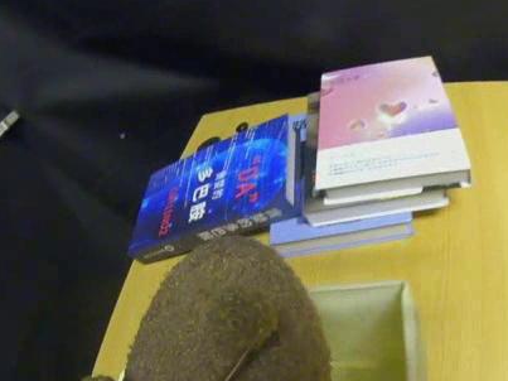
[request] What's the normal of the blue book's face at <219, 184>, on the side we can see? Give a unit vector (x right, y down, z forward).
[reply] x=-0.51, y=-0.60, z=-0.62
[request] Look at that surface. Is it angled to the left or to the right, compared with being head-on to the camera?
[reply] To the left
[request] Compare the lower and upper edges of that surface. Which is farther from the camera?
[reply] The upper edge
